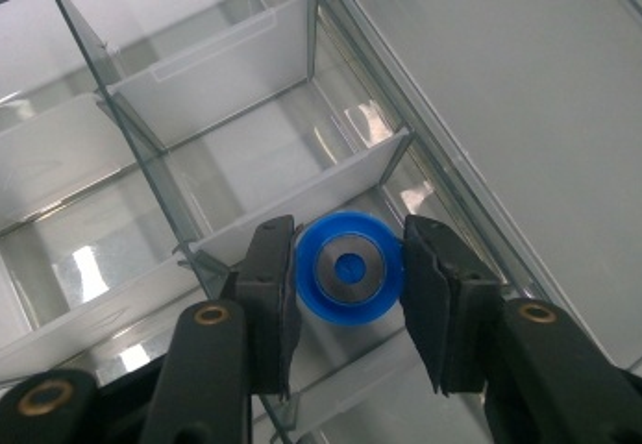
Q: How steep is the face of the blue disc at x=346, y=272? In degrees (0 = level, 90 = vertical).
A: 19 deg
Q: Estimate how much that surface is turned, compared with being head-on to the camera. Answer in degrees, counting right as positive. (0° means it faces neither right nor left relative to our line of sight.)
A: 5
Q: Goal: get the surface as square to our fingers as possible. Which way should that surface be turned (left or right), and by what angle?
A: 0 deg
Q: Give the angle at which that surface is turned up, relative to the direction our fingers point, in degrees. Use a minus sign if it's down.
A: 11
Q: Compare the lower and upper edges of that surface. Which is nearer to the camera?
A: Upper
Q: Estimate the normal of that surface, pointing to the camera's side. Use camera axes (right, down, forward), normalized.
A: [0.02, 0.12, -0.99]
